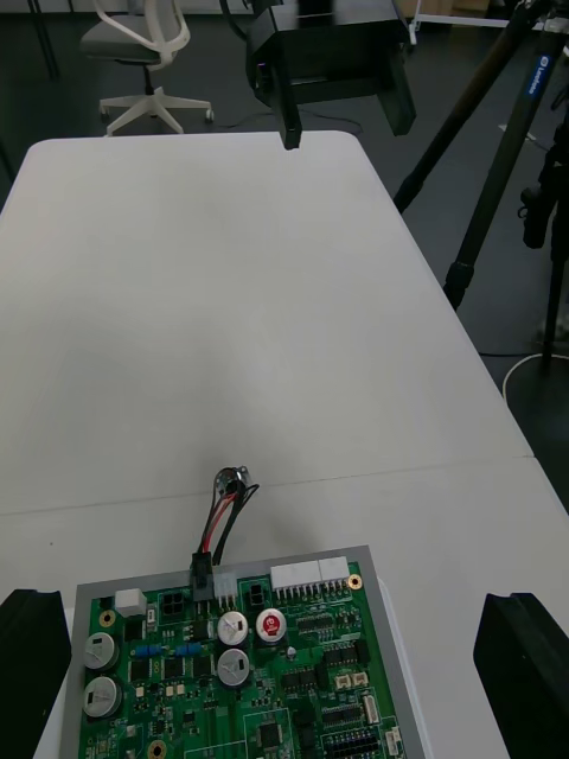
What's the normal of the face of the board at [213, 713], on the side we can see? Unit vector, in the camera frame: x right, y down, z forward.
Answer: [0.04, -0.61, -0.79]
